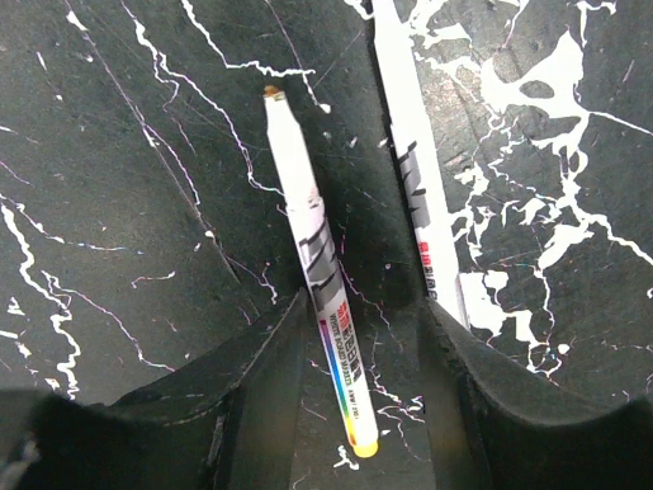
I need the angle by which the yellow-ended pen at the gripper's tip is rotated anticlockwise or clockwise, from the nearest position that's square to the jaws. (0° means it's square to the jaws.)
12° anticlockwise.
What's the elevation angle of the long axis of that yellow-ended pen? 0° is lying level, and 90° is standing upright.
5°.
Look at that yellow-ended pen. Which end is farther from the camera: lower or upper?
The lower end.
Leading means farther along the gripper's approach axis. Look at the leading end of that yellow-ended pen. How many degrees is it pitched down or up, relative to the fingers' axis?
65° up.
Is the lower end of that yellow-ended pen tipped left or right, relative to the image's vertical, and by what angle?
14° right.
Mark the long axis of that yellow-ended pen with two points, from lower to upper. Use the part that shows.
[369, 456] and [273, 85]
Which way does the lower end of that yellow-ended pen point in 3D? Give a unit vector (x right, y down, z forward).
[0.22, 0.89, 0.41]
